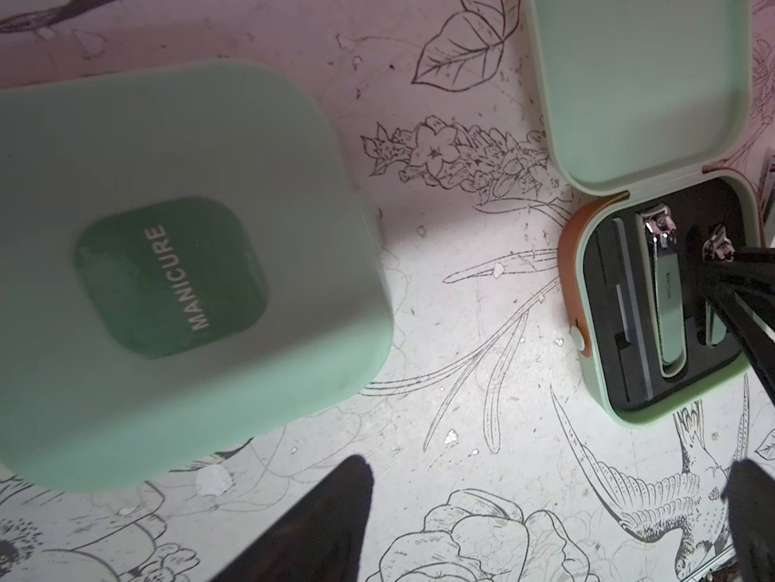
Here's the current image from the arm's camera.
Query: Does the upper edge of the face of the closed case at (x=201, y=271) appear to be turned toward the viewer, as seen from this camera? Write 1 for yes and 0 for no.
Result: 1
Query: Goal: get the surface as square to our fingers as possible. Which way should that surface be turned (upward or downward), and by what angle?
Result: turn it downward by 18°
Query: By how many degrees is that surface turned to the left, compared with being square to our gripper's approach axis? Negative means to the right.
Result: -22
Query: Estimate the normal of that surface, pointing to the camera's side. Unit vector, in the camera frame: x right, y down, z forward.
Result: (-0.01, 0.22, -0.98)
